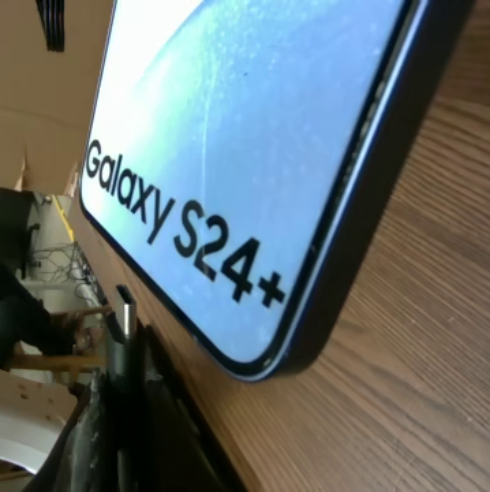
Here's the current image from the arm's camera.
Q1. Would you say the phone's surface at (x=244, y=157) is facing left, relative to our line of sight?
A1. yep

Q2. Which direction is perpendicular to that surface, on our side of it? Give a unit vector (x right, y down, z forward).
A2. x=-0.73, y=-0.07, z=-0.68

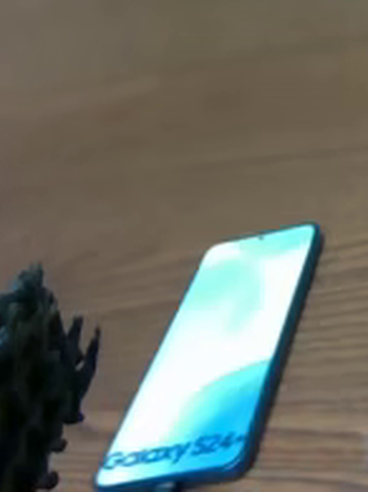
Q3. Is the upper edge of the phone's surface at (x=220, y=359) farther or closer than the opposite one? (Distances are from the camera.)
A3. farther

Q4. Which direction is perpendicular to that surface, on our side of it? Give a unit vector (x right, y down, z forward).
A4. x=-0.46, y=-0.74, z=-0.49

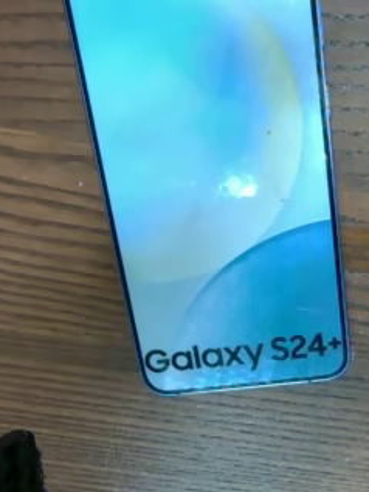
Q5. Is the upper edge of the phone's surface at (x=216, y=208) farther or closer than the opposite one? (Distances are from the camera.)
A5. closer

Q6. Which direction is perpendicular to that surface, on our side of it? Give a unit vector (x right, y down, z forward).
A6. x=-0.20, y=0.21, z=-0.96

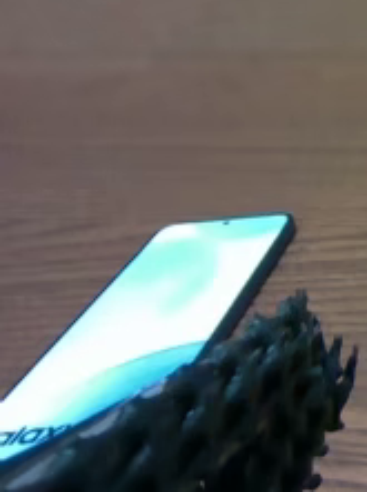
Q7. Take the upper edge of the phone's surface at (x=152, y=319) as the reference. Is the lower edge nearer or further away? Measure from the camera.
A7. nearer

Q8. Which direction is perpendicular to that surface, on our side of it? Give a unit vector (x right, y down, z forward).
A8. x=-0.35, y=-0.80, z=-0.49

